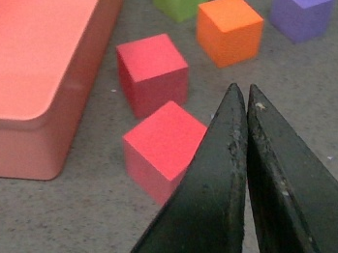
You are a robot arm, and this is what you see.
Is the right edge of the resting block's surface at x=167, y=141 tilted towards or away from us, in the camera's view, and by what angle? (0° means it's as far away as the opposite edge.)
0 deg
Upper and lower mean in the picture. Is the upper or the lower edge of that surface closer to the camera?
the lower edge
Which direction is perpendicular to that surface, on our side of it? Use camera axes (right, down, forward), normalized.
(0.01, -0.61, -0.79)
